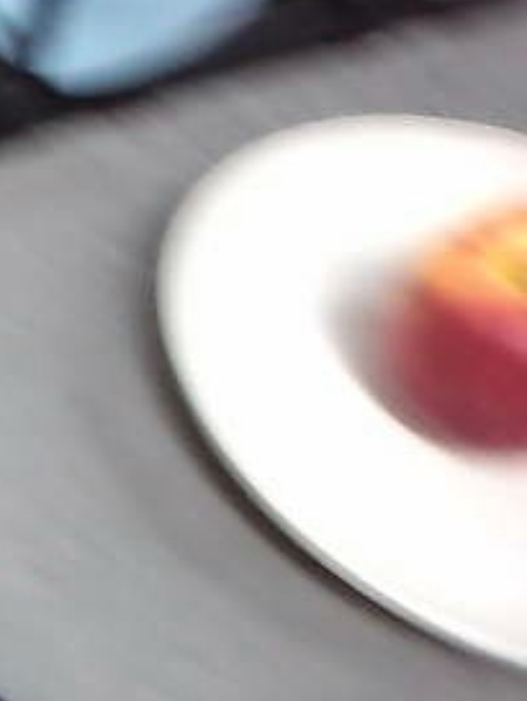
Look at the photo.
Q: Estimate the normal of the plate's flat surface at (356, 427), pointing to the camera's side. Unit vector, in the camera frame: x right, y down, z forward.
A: x=0.34, y=-0.57, z=-0.75
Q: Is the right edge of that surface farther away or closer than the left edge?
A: farther away
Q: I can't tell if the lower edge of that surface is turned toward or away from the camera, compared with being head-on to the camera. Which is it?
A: toward
